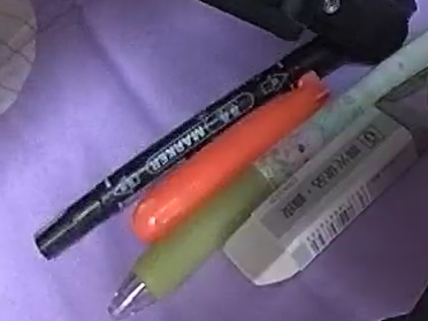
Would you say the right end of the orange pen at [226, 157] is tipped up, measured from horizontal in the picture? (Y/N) Y
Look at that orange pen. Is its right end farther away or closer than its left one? farther away
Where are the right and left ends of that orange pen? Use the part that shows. [324, 86] and [132, 230]
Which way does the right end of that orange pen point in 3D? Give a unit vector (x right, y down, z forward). [0.81, -0.56, 0.17]
